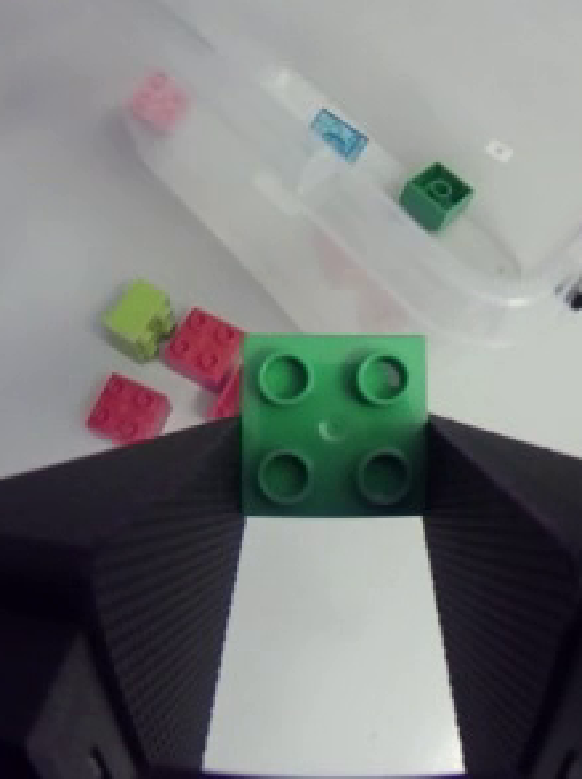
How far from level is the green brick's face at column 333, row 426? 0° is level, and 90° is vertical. 23 degrees.
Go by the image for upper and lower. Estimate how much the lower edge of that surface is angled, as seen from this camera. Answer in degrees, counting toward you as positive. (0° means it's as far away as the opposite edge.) -7
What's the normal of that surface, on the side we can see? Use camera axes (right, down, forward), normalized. x=-0.08, y=0.05, z=-1.00
